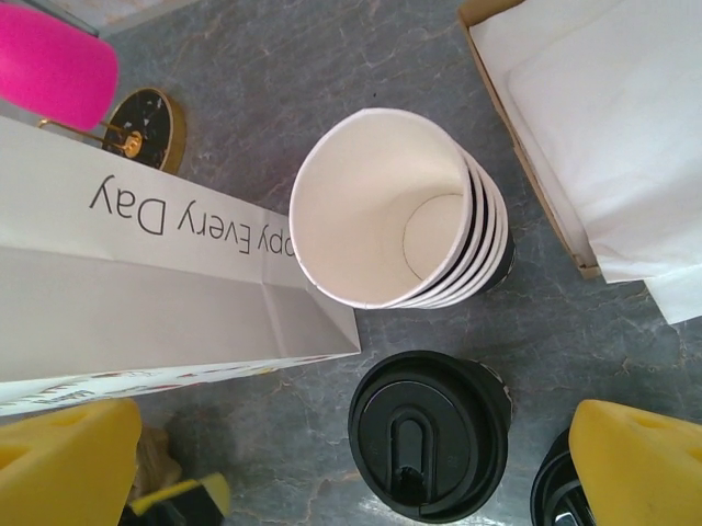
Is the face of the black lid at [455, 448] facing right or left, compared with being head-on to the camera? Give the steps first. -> Normal (right, down, forward): [-0.52, -0.12, -0.85]
Result: left
